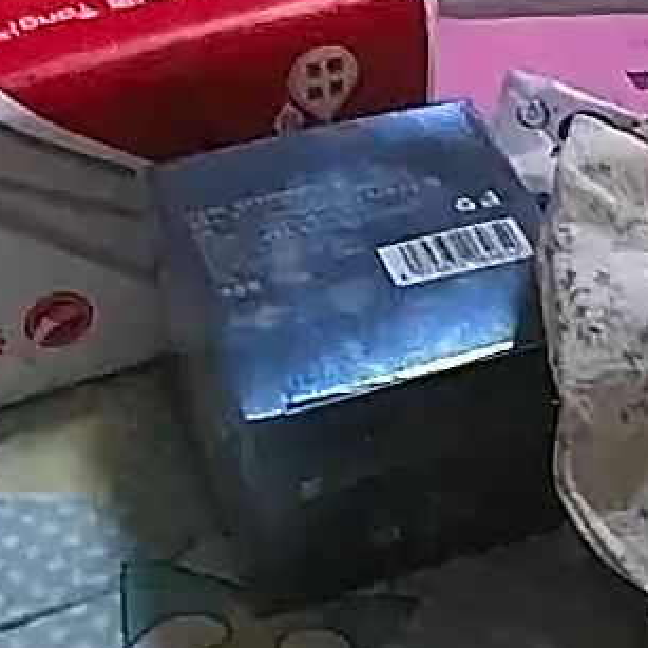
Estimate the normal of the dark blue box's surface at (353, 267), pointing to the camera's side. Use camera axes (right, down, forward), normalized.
[0.01, -0.66, -0.75]

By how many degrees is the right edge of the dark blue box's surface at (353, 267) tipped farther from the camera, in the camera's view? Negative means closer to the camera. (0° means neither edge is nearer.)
3

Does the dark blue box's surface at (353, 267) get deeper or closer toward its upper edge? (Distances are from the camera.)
deeper

